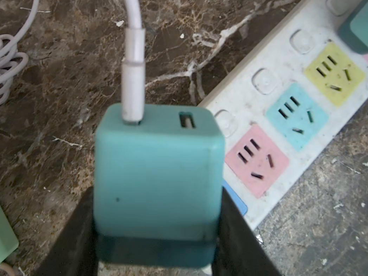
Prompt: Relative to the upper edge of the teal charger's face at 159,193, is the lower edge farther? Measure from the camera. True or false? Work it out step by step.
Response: Normal (right, down, forward): (0.10, 0.44, -0.89)
Result: true

